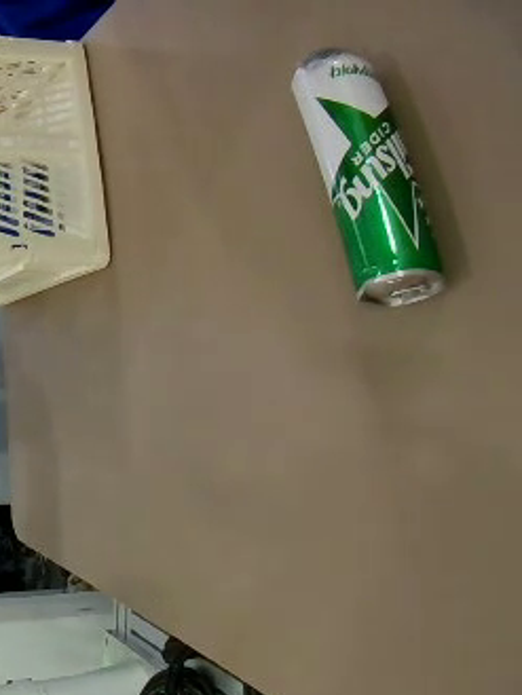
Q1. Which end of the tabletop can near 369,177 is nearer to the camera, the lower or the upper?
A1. Lower.

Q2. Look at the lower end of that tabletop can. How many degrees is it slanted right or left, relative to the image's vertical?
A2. Right by 20°.

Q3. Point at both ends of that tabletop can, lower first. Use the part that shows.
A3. 410,303 and 317,54

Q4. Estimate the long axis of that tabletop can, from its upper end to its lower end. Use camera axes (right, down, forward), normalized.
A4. x=0.21, y=0.95, z=-0.22

